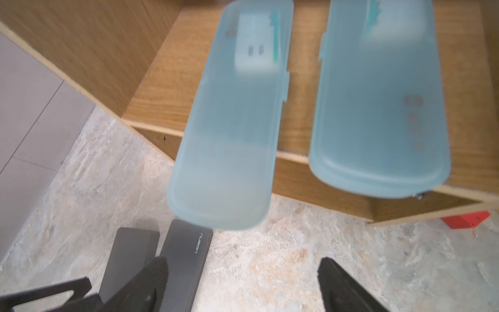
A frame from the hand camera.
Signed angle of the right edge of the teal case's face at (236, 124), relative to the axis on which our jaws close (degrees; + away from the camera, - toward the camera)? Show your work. Normal (right, down, forward): (-0.13, -0.36, -0.92)
Line between the fingertips: (1.00, 0.01, 0.03)
Result: -9
